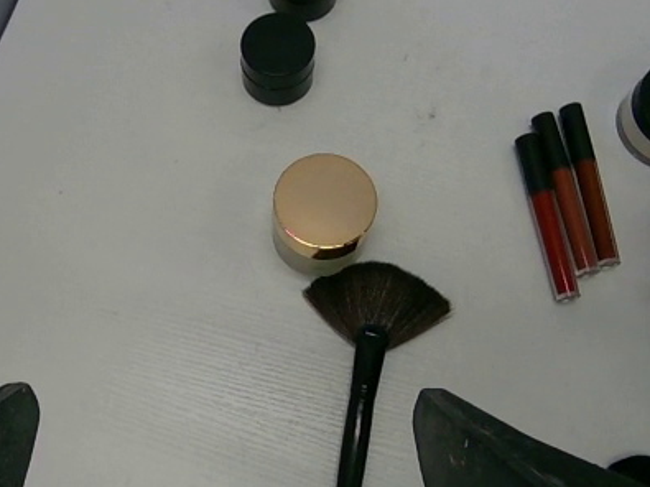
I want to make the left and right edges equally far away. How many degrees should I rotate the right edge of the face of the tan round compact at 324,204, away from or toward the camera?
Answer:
Turn it toward the camera by 5 deg.
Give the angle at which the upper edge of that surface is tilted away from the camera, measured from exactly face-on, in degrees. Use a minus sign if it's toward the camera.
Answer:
23
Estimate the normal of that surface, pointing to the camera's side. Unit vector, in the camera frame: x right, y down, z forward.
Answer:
x=0.07, y=-0.34, z=-0.94
